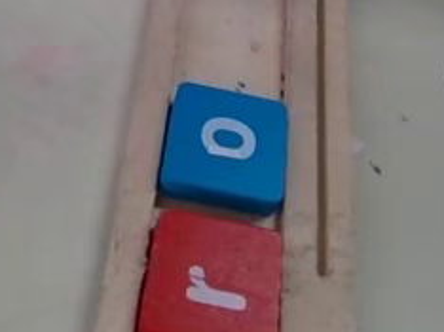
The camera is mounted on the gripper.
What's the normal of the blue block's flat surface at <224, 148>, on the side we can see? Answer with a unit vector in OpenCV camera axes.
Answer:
x=0.22, y=-0.45, z=-0.86
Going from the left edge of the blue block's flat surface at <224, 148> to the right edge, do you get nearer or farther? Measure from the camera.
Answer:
farther
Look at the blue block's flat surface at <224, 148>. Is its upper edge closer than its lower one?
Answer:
no
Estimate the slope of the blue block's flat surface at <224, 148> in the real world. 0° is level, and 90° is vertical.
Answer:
3°
